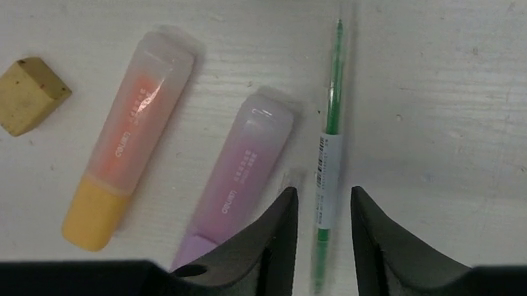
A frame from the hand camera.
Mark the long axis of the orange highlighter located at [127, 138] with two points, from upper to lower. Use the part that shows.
[173, 38] and [79, 248]
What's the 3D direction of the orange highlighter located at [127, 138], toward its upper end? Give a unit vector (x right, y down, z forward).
[0.46, -0.80, -0.39]
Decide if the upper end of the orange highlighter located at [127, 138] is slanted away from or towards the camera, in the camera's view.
towards
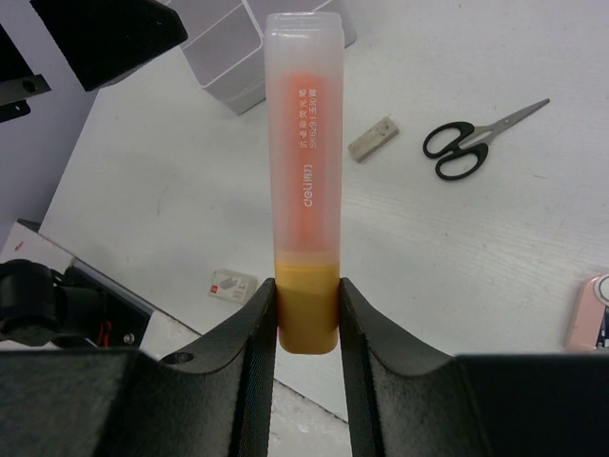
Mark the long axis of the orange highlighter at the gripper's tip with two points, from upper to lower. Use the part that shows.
[300, 13] and [309, 354]
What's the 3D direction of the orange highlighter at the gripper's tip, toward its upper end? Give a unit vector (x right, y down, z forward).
[-0.03, -0.94, -0.34]
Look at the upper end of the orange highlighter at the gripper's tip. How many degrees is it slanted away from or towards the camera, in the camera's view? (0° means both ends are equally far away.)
towards by 18 degrees
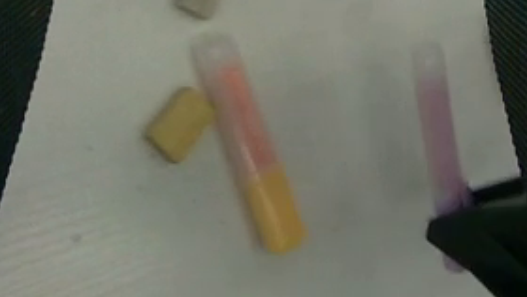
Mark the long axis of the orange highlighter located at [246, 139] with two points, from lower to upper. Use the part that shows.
[289, 250] and [206, 35]
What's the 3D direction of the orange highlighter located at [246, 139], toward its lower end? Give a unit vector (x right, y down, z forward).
[0.38, 0.92, 0.09]
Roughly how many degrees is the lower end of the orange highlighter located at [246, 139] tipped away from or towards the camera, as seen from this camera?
away by 4 degrees
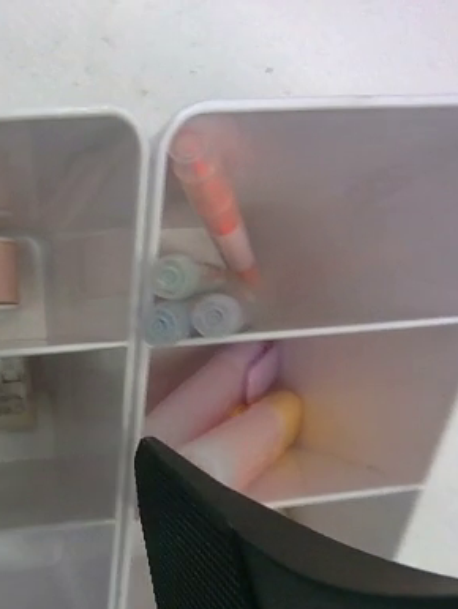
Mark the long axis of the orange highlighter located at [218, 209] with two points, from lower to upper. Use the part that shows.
[254, 285] and [181, 131]
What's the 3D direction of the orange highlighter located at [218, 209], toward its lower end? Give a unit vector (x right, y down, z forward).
[0.15, 0.22, 0.96]
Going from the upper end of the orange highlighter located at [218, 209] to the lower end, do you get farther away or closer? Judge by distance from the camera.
farther away
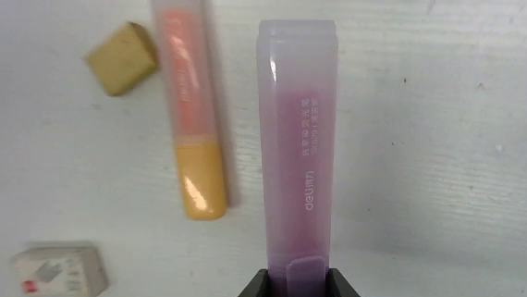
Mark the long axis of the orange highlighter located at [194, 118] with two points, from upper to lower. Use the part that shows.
[177, 0] and [209, 219]
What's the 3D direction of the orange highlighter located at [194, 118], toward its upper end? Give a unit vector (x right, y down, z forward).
[-0.09, -0.99, -0.05]
